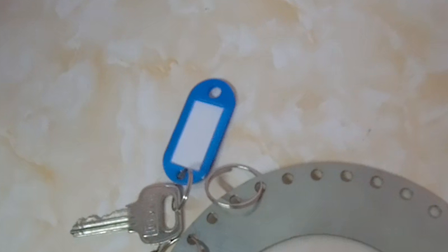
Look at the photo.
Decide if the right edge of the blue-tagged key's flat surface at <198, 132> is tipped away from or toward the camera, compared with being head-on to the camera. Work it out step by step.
Normal (right, down, forward): (-0.23, -0.50, -0.84)
Result: toward the camera

